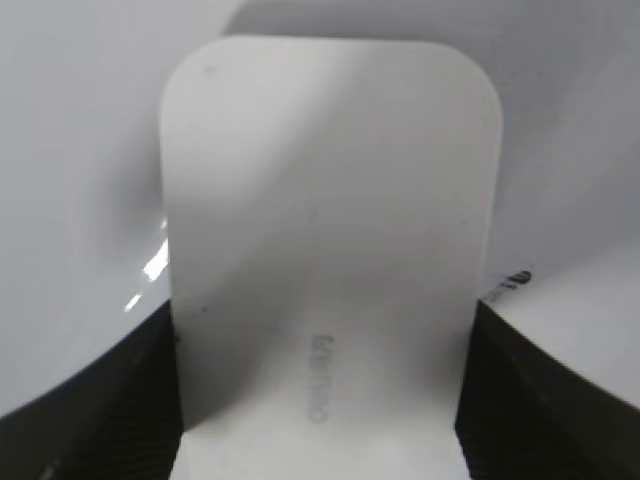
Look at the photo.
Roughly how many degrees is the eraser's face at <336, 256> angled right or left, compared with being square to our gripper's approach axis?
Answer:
2° left.
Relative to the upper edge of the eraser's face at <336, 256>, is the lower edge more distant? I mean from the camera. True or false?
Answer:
True.
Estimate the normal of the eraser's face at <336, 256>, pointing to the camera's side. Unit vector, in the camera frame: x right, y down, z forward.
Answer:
[-0.01, 0.33, -0.94]
